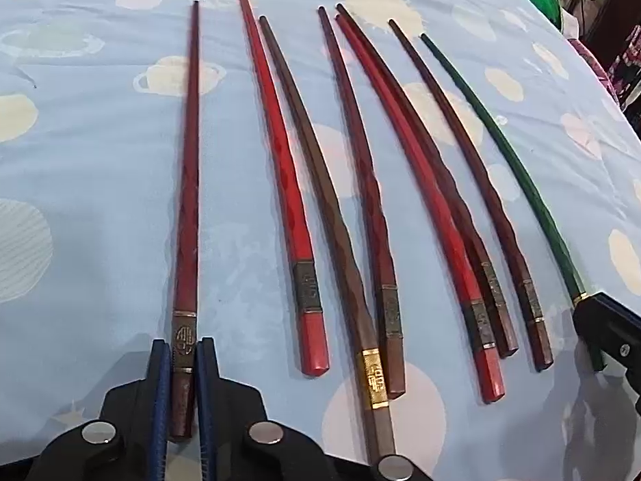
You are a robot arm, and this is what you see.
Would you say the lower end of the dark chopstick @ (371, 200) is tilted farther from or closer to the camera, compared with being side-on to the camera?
Closer to the camera
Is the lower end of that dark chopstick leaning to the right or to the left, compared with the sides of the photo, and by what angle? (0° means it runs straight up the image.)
11 degrees to the right
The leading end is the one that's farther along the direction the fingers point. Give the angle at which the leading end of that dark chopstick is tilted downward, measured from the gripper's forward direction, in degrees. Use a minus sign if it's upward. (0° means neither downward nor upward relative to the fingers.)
-45
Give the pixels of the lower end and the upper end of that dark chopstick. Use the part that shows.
(393, 398) and (319, 7)
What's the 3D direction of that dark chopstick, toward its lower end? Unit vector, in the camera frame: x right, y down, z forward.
[0.07, 0.86, -0.50]
